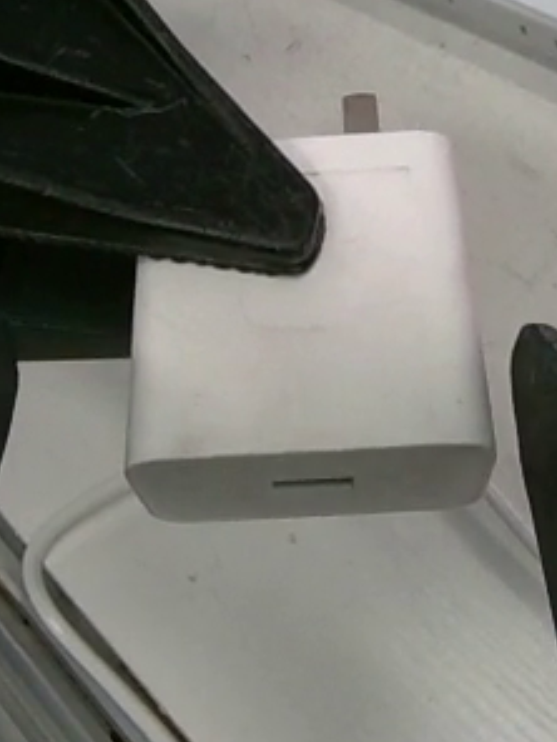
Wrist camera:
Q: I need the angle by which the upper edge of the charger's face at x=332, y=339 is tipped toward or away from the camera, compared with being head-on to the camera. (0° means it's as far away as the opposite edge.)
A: 22 degrees away
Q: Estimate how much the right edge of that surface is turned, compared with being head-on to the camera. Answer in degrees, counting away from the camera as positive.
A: -5
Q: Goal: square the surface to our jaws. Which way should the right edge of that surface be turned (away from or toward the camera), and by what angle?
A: turn it 6 degrees away from the camera
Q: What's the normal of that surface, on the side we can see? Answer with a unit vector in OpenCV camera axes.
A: [-0.12, -0.34, -0.93]
